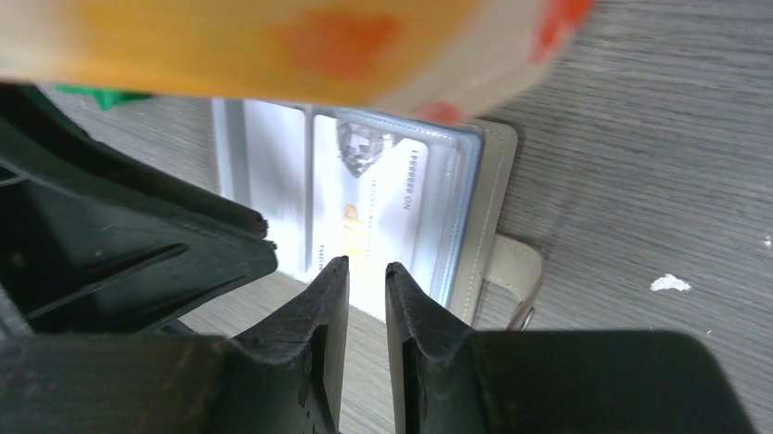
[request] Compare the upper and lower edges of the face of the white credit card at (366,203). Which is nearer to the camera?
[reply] upper
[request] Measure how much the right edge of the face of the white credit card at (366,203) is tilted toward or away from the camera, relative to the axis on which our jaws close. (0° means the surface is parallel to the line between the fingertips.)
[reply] toward by 32 deg
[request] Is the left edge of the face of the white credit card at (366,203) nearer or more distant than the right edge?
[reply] more distant
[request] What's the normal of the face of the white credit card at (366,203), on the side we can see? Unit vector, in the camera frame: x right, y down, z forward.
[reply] x=-0.50, y=0.37, z=-0.78
